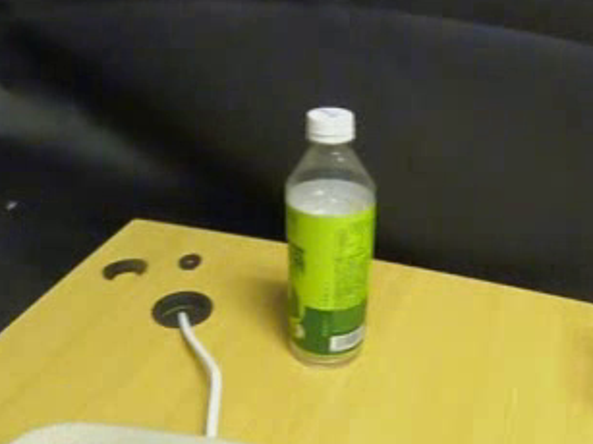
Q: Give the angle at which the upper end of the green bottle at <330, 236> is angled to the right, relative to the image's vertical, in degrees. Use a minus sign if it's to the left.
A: 0
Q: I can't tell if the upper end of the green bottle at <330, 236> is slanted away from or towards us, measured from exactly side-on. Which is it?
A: Towards
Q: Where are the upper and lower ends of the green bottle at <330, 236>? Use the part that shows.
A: <329, 108> and <327, 364>
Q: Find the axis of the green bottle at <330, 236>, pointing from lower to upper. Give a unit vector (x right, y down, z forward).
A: [-0.01, -0.95, -0.30]
